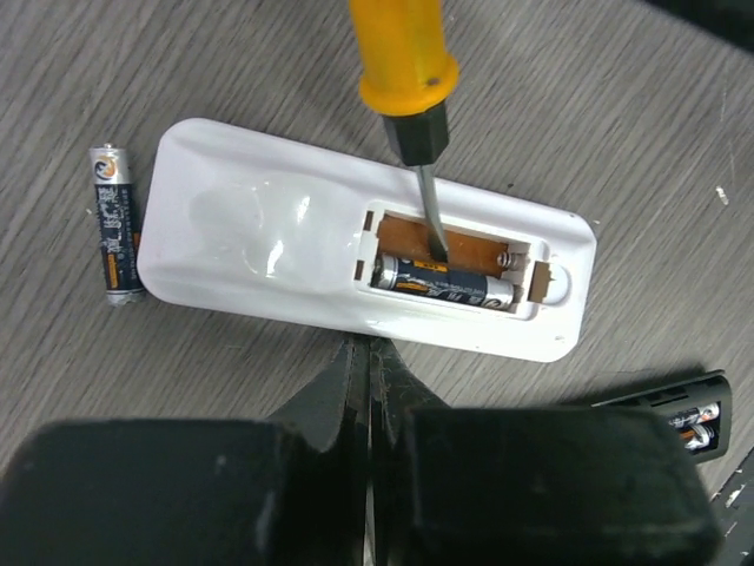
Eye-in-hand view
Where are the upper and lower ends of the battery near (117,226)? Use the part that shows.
(110,144) and (125,305)
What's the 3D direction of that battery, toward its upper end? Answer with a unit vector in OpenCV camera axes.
x=0.02, y=-0.98, z=-0.20
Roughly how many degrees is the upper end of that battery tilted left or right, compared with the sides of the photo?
Left by 5 degrees.
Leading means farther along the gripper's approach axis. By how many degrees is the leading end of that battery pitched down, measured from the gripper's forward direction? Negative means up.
-52
